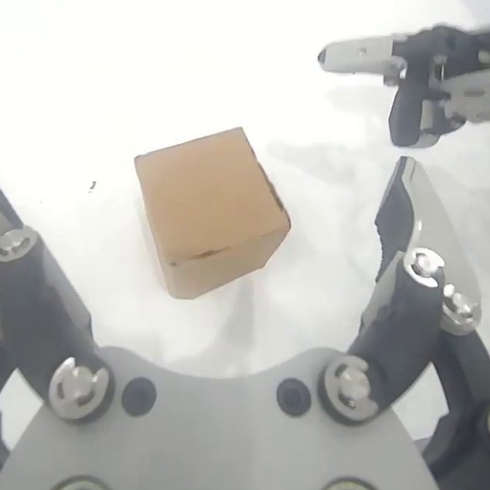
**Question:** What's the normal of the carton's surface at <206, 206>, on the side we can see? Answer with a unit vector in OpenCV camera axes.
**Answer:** [0.14, -0.27, -0.95]

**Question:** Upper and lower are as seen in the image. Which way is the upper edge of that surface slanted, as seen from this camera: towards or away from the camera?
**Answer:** Away.

